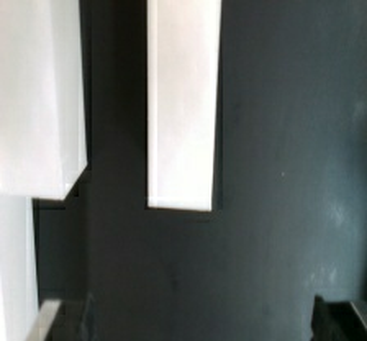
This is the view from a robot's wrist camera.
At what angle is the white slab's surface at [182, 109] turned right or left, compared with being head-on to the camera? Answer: Left by 2 degrees
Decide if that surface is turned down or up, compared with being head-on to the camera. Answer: Down
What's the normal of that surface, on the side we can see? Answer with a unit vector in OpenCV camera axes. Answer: x=-0.03, y=0.29, z=-0.96
